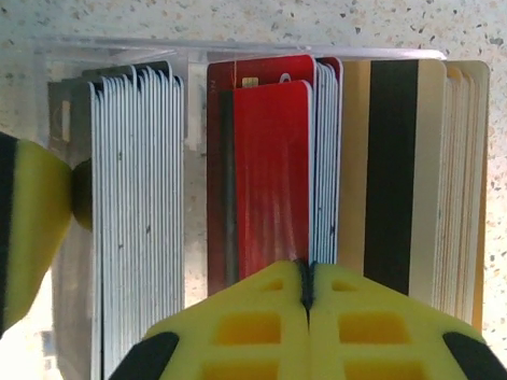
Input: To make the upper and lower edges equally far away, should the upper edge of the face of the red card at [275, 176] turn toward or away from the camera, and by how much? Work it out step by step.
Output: Normal (right, down, forward): [-0.77, 0.13, -0.63]
Result: Turn it away from the camera by 9°
